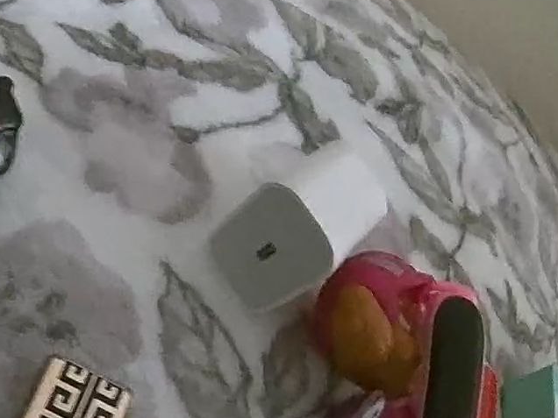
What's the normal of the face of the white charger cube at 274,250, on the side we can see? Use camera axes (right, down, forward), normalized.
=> x=-0.54, y=0.37, z=-0.75
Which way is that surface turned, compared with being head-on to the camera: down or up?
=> down
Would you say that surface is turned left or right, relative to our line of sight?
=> left
